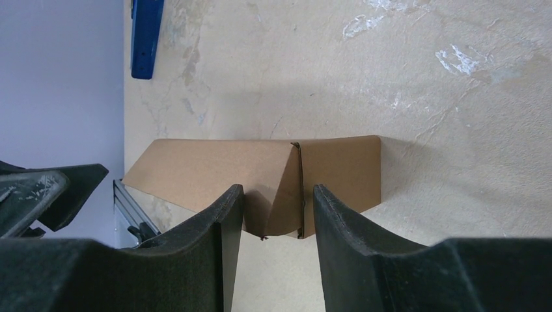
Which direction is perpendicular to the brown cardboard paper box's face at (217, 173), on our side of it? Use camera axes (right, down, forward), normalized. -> x=-0.62, y=-0.40, z=-0.67
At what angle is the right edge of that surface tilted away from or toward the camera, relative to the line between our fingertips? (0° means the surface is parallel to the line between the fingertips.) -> 38 degrees toward the camera
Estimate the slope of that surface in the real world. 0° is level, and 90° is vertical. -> 29 degrees
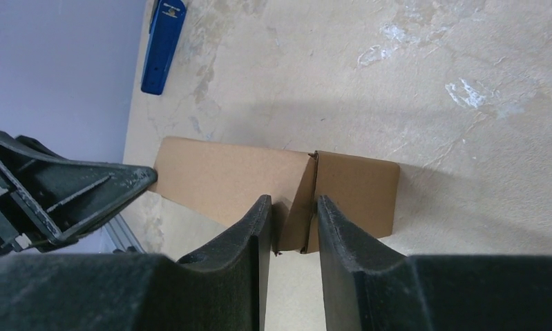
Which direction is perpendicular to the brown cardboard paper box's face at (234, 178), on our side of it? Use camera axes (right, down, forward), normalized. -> x=-0.71, y=-0.26, z=-0.66
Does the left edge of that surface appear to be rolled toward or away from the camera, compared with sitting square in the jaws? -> away from the camera
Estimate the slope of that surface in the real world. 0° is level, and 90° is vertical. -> 13 degrees
